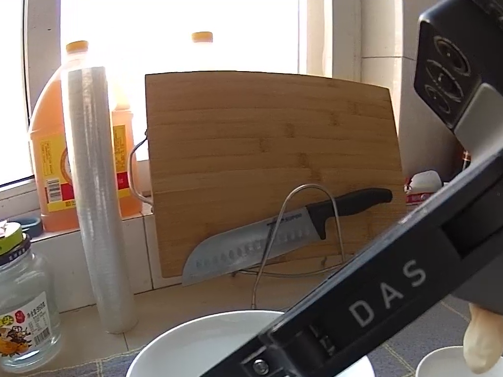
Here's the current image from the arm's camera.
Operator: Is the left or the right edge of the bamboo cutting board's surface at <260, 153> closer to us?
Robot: The left edge.
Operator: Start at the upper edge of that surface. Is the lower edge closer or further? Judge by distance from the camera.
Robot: Closer.
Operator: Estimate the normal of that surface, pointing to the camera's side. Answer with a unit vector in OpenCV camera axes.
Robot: x=0.30, y=-0.16, z=-0.94
